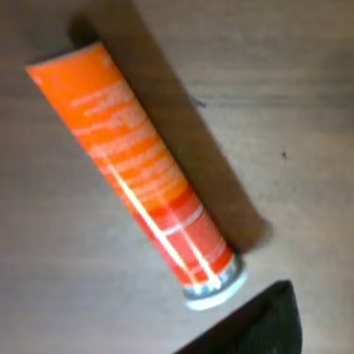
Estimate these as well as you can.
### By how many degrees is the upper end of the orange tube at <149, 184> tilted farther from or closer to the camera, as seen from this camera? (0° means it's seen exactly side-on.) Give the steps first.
Ends: upper <63, 54>; lower <225, 299>
Axis, lower to upper (right, down, forward): x=-0.45, y=-0.82, z=-0.36
Result: Closer by 22 degrees

